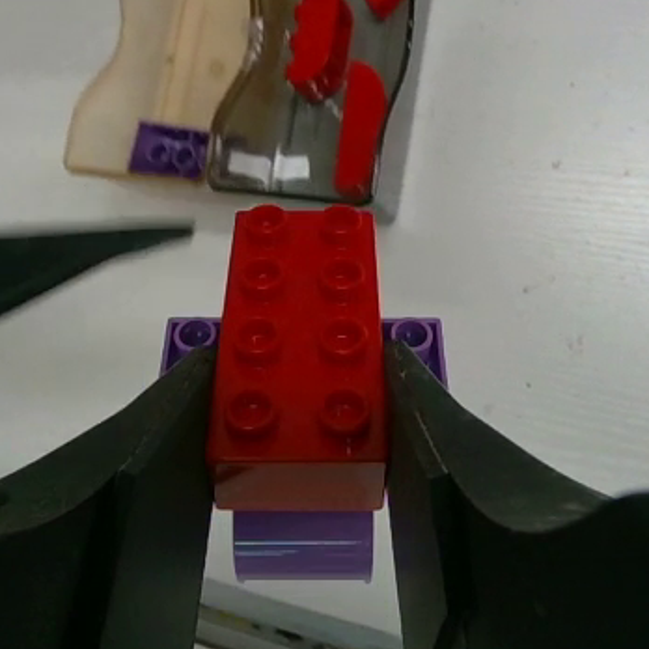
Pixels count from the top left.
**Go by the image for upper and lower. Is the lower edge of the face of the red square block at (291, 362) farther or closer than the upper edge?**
closer

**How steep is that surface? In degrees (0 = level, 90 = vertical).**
38°

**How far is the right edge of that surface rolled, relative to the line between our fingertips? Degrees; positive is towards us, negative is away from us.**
-2

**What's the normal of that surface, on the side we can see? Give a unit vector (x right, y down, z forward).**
[0.01, -0.61, -0.80]

